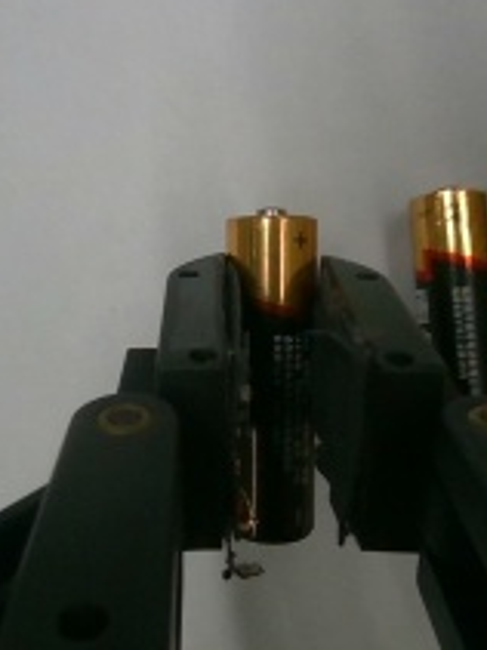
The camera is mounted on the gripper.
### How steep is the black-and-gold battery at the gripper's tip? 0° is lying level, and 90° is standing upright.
4°.

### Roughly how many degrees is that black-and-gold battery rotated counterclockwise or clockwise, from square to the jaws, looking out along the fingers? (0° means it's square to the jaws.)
0°.

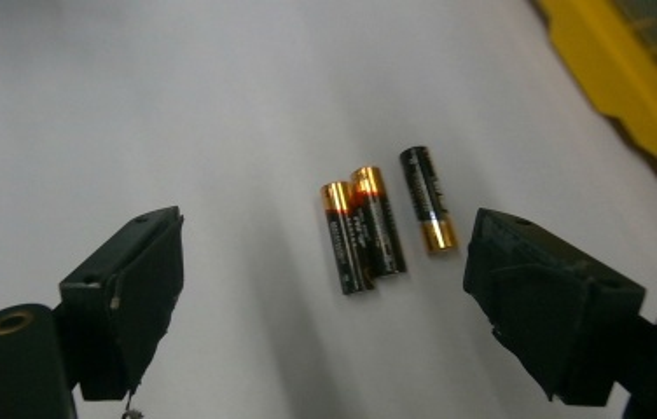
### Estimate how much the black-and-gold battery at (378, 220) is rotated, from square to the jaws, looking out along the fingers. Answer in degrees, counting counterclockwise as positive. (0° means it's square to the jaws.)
15

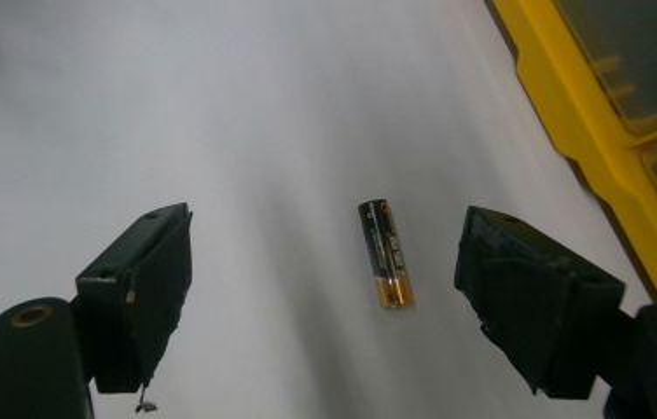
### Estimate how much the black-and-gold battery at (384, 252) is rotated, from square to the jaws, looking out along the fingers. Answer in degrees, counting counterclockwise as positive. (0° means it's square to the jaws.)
13

